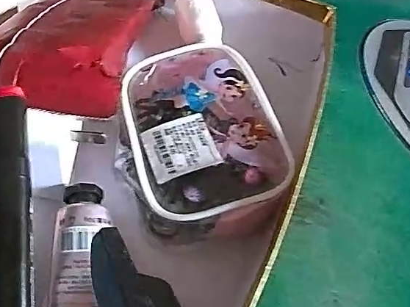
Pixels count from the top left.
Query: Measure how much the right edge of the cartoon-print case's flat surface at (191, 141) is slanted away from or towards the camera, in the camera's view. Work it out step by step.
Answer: Normal (right, down, forward): x=0.00, y=-0.59, z=-0.81
Result: 2° towards the camera
